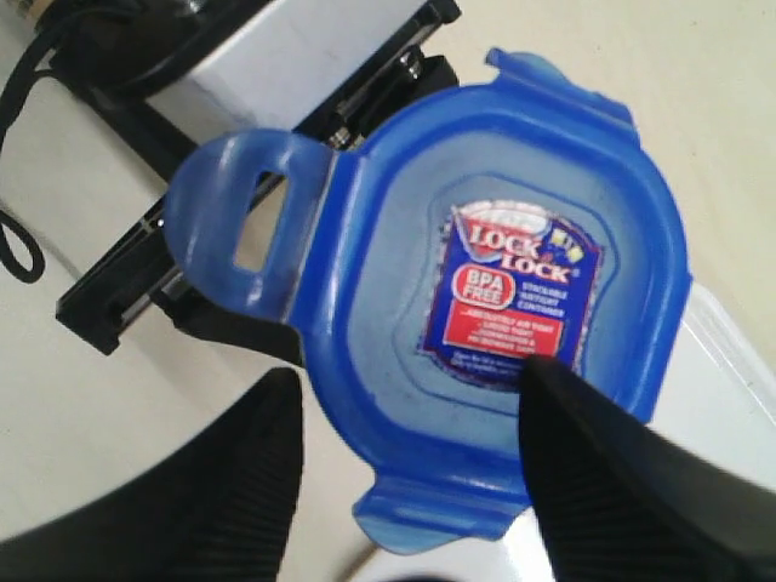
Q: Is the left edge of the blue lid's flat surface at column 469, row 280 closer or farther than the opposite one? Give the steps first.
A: Normal (right, down, forward): x=0.23, y=0.14, z=-0.96
Result: closer
